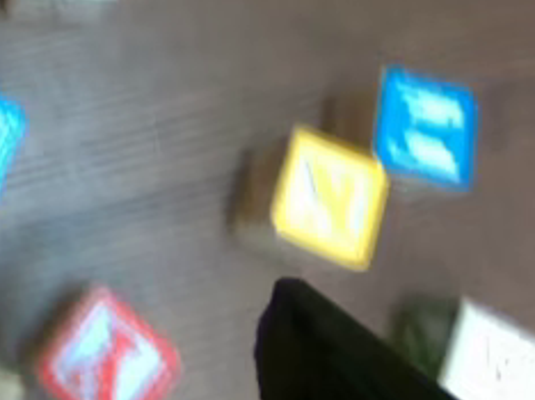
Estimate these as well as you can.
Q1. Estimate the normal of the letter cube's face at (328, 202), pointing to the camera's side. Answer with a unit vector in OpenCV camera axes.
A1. x=0.41, y=-0.03, z=-0.91

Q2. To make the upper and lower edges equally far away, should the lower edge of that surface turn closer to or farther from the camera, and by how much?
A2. turn it farther from the camera by 2°

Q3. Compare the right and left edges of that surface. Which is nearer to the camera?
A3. the left edge

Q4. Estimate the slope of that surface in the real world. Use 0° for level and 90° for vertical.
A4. 2°

